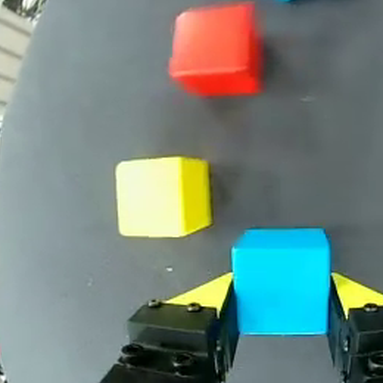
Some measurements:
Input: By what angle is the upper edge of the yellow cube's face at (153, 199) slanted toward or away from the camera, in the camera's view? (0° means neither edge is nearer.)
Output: 5° toward
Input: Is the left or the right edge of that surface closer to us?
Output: Right
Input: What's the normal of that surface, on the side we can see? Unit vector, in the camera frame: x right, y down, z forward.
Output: (-0.39, 0.05, -0.92)
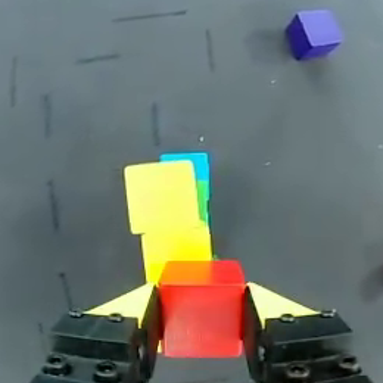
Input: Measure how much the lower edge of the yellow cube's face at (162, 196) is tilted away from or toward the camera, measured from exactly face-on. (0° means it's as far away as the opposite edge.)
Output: 3° away
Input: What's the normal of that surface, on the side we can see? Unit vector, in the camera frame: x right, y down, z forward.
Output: (0.04, 0.04, -1.00)
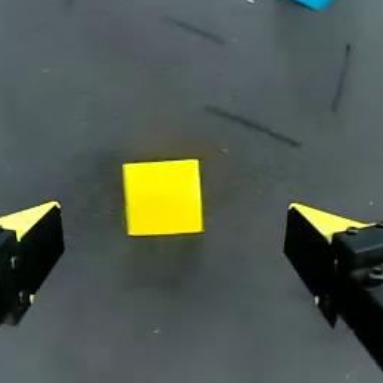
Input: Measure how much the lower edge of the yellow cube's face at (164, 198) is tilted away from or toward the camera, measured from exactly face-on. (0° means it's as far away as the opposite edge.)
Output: 5° away
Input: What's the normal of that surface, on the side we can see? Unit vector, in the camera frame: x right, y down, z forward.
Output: (0.00, 0.06, -1.00)
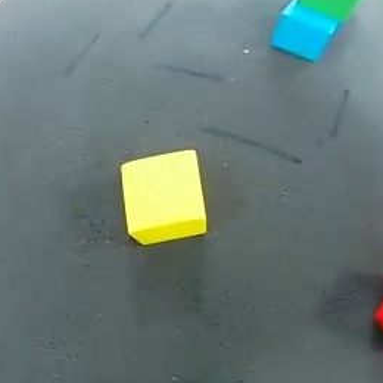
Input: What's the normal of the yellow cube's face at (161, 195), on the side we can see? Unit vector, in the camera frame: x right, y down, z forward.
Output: (-0.04, -0.35, -0.93)
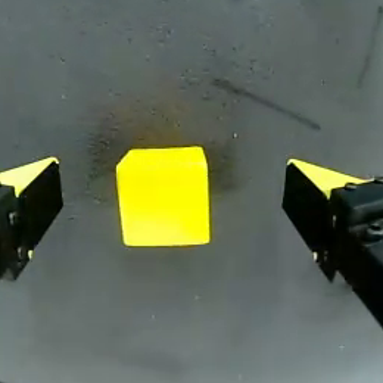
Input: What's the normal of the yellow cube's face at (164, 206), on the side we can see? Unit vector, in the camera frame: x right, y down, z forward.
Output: (0.04, 0.31, -0.95)
